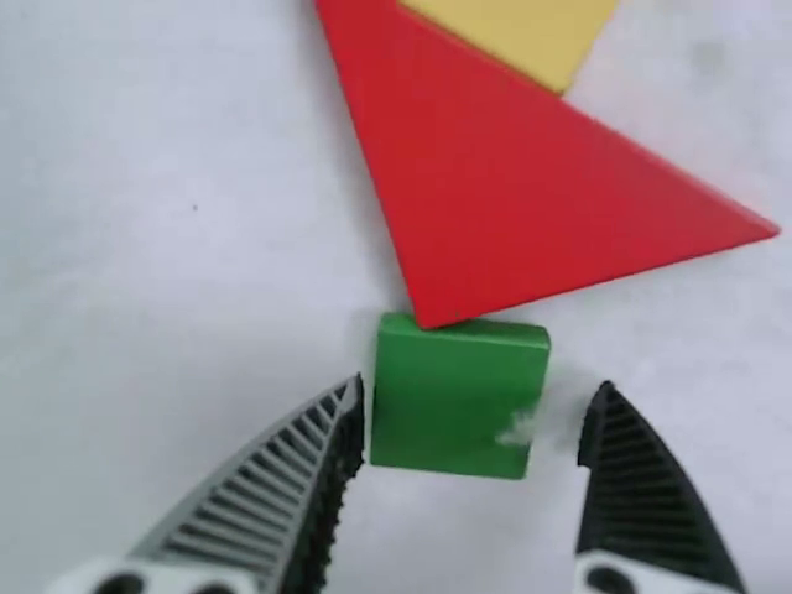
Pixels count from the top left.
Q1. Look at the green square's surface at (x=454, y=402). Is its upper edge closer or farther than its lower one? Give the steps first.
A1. Normal (right, down, forward): [-0.04, 0.38, -0.92]
Result: closer

